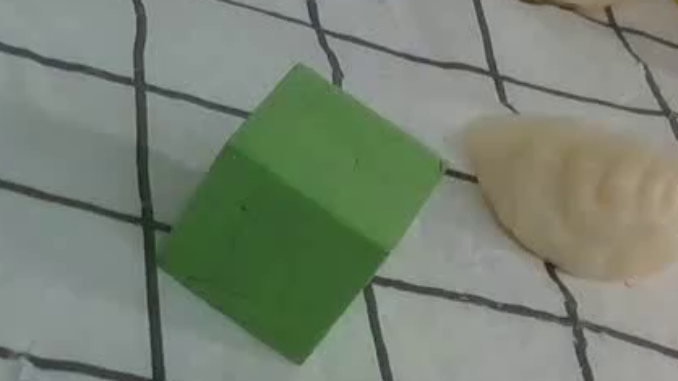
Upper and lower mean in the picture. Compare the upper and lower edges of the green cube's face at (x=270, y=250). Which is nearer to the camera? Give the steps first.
Normal (right, down, forward): [-0.33, 0.48, -0.81]
Result: upper
